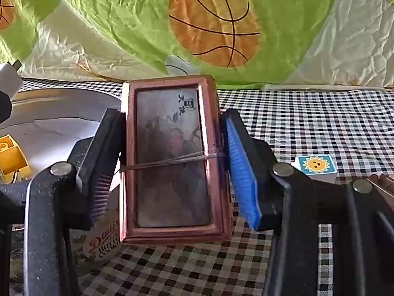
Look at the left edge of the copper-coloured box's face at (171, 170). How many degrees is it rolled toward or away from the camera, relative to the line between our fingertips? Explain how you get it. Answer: Normal (right, down, forward): (-0.04, -0.25, -0.97)
Line between the fingertips: (0.99, -0.02, 0.10)
Result: 8° away
